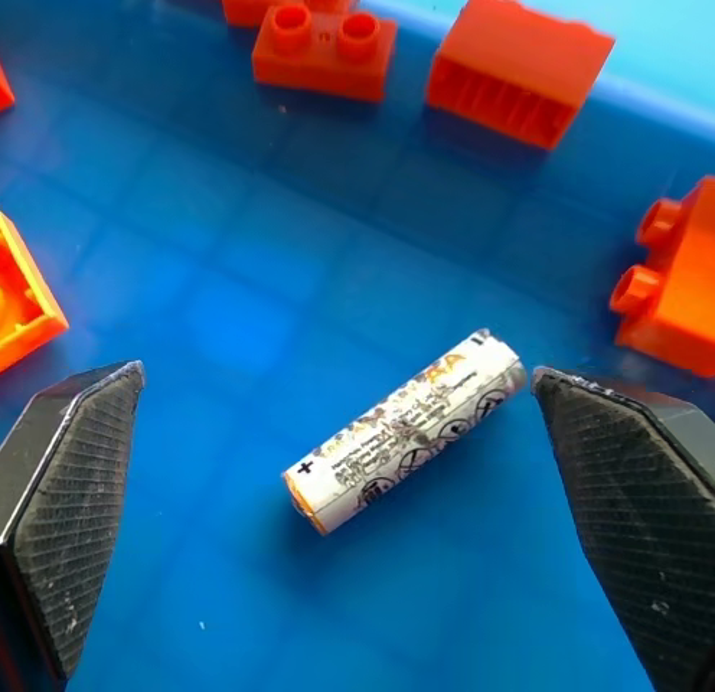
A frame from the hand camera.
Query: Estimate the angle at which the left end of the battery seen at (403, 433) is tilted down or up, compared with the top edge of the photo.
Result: 37 deg down
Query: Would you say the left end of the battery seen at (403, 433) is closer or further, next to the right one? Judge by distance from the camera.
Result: closer
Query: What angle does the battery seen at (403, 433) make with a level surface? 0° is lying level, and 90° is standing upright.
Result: 1 deg
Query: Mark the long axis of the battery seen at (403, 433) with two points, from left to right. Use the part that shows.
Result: (299, 512) and (511, 349)
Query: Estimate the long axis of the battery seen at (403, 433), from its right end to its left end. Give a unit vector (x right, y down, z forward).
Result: [-0.78, 0.58, -0.24]
